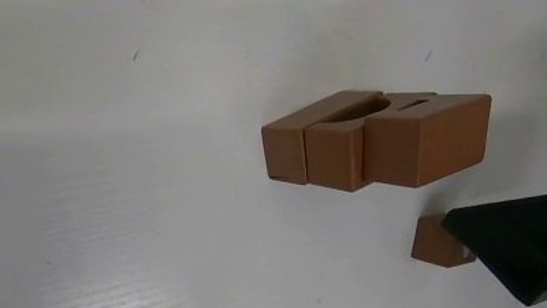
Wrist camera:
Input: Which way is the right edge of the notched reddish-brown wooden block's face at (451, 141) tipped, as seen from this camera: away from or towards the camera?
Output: away
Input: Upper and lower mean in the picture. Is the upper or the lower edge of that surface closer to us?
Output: upper
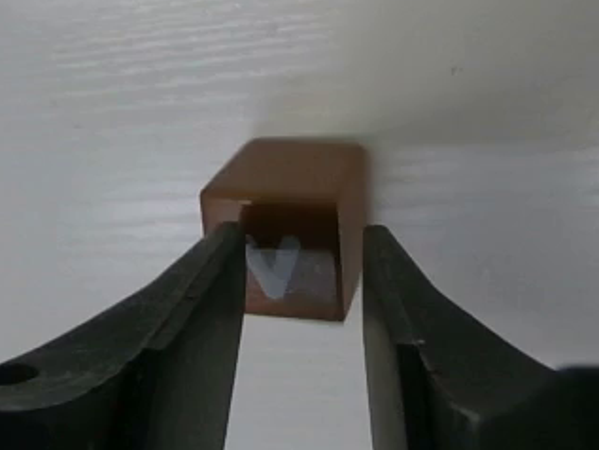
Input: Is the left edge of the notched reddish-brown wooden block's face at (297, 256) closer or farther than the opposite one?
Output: farther
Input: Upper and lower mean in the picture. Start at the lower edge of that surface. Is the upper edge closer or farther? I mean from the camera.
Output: closer
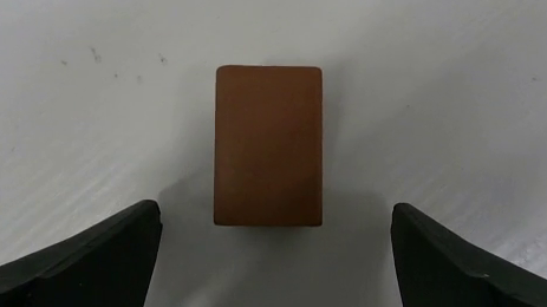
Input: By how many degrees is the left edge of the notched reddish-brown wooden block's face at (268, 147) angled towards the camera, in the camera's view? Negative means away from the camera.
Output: -1
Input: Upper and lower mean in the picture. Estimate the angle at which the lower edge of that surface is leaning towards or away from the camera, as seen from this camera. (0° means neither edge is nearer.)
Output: 3° towards
